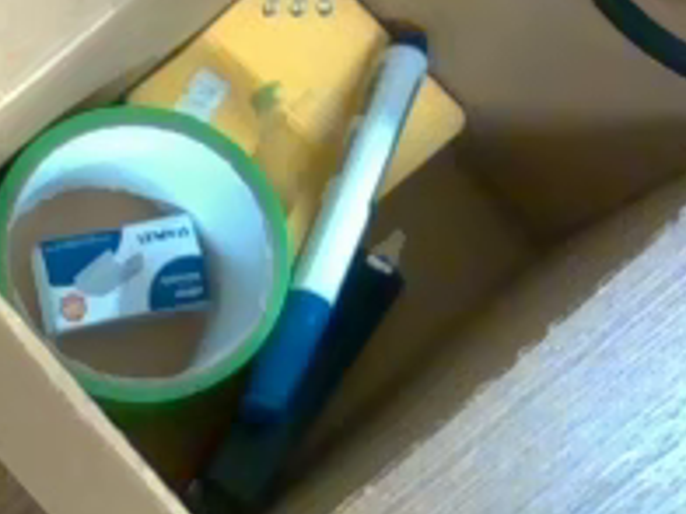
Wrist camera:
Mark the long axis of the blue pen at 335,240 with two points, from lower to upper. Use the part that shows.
259,424 and 419,33

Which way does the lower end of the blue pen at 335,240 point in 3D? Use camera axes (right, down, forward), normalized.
(-0.28, 0.82, -0.50)

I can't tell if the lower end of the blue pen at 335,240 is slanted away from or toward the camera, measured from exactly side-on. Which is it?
Toward

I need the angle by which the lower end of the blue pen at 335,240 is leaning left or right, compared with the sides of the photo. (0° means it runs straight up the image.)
22° left

